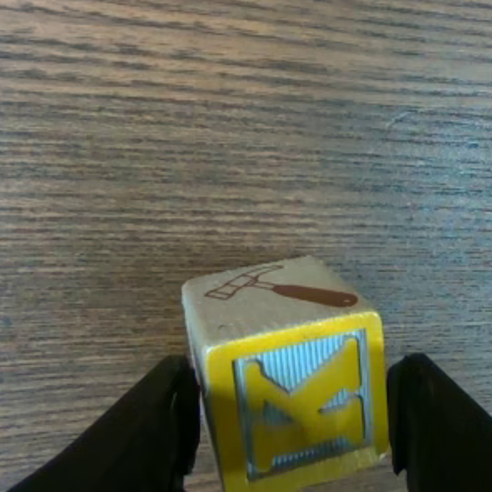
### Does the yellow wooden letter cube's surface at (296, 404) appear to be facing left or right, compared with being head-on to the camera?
Right

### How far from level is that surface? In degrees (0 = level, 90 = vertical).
5 deg

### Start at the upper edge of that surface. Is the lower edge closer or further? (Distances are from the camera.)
Further

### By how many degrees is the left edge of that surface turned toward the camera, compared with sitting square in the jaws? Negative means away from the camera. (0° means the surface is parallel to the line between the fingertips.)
14

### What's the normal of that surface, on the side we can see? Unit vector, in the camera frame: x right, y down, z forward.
[0.15, 0.21, -0.97]

